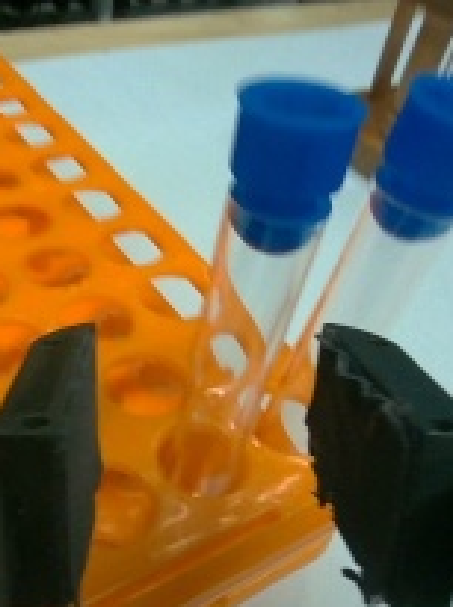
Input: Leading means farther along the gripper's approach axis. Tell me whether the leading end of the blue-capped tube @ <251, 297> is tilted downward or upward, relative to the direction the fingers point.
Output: downward
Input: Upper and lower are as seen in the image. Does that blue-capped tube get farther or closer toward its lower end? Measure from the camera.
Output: farther
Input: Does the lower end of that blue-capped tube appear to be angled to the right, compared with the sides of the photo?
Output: no
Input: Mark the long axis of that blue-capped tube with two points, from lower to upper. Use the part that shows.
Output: <196, 495> and <310, 82>
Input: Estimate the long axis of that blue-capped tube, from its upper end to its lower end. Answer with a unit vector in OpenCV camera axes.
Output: (-0.17, 0.71, 0.68)
